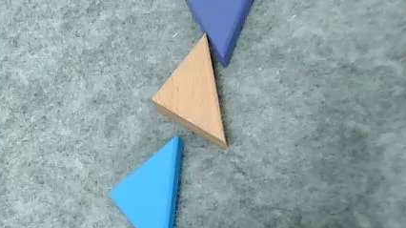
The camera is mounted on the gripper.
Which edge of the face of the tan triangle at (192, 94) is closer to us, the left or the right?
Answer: Right
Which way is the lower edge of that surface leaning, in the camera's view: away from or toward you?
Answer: Toward
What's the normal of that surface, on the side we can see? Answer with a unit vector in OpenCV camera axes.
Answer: [-0.26, -0.42, -0.87]
